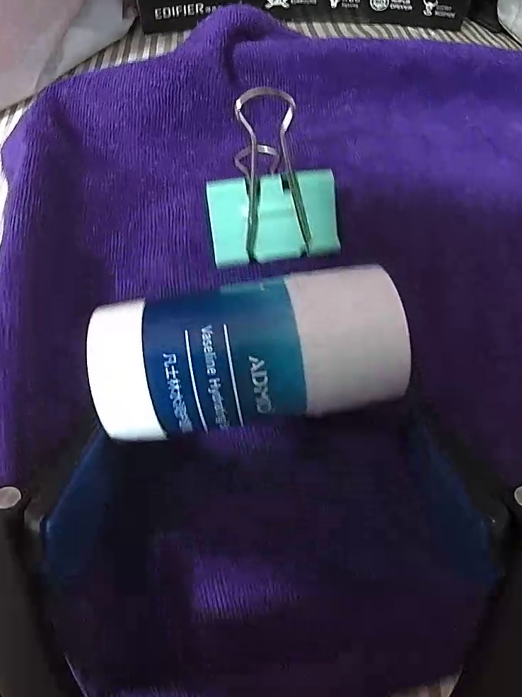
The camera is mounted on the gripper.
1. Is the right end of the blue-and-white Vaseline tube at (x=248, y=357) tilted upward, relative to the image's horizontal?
Yes
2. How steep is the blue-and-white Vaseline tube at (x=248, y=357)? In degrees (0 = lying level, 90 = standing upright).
1°
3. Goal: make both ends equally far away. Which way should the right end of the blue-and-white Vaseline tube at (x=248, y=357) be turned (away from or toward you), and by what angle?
Turn it 3° toward me
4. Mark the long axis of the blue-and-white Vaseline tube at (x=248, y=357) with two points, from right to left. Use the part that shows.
(x=409, y=331) and (x=87, y=378)
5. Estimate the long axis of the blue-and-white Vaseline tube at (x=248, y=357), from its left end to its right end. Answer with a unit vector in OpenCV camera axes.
x=0.99, y=-0.15, z=0.07
